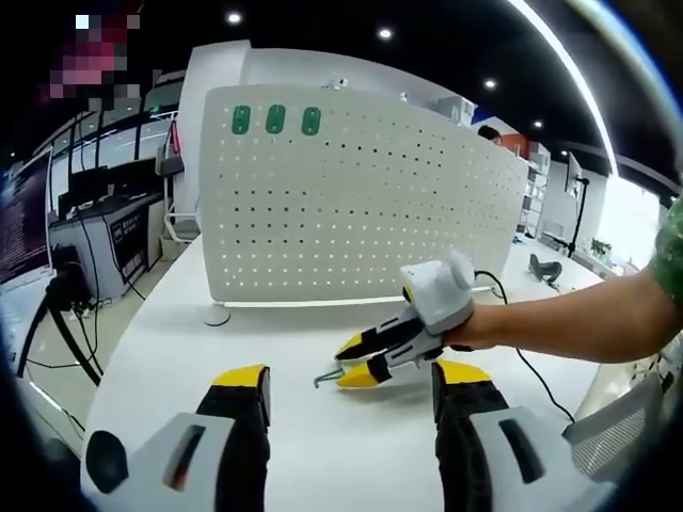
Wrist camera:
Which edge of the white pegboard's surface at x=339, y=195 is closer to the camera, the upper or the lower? upper
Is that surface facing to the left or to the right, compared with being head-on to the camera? right
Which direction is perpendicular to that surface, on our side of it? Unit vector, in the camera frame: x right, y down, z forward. (0.23, 0.40, -0.88)
